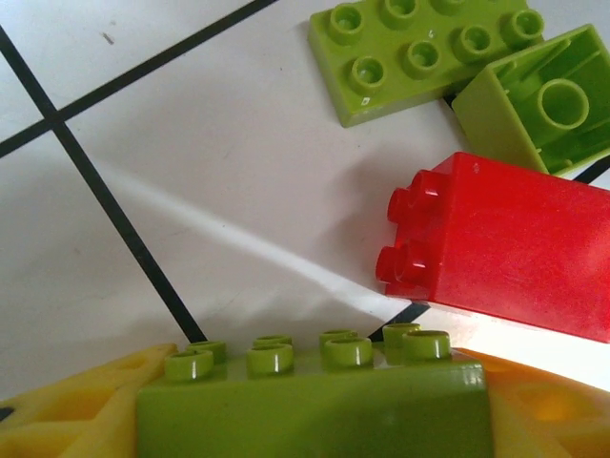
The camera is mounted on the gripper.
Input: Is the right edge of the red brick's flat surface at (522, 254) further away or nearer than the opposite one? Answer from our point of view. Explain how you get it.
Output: Normal (right, down, forward): (0.07, -0.12, -0.99)
Result: further away
